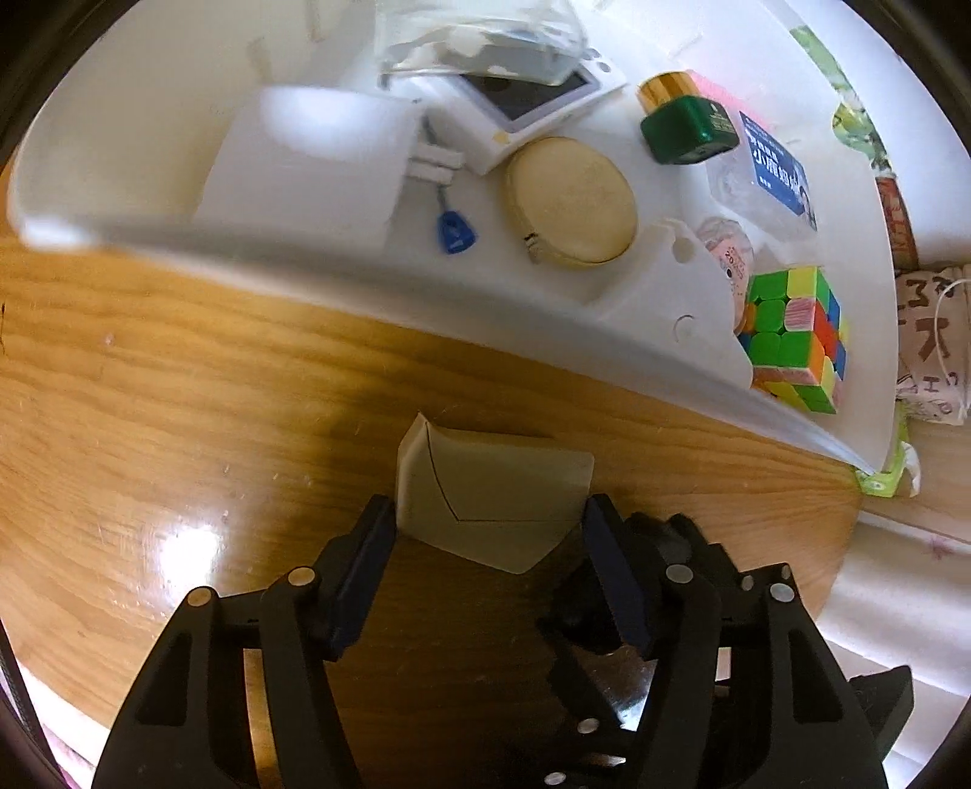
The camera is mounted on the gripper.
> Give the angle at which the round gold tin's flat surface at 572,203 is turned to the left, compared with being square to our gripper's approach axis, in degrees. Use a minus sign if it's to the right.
-13
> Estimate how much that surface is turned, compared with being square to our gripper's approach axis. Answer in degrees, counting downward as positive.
-7
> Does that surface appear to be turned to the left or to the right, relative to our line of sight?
to the right
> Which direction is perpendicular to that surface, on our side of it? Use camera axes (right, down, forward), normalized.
x=0.24, y=0.12, z=-0.96
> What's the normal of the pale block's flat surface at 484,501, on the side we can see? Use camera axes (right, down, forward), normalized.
x=0.18, y=0.22, z=-0.96
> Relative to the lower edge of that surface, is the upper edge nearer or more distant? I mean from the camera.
nearer
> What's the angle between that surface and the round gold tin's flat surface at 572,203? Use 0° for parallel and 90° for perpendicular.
7°
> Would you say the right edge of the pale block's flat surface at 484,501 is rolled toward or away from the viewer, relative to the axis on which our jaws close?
away from the viewer
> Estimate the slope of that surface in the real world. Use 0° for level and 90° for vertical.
10°
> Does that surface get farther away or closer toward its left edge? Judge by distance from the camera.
closer
